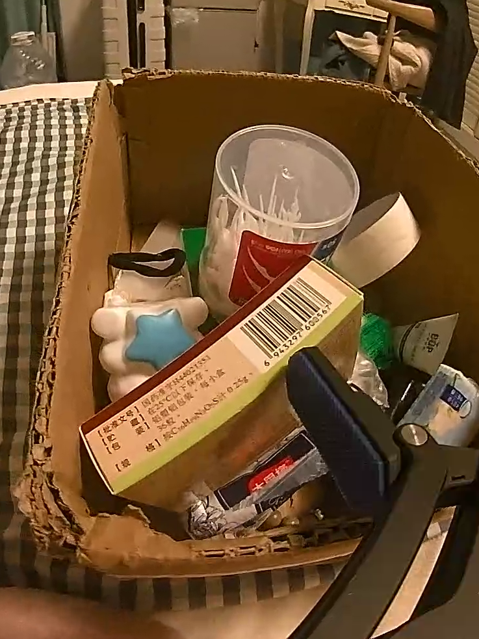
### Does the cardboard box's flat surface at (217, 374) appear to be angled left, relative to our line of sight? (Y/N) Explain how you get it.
Normal (right, down, forward): [-0.13, -0.49, -0.86]
Result: Y

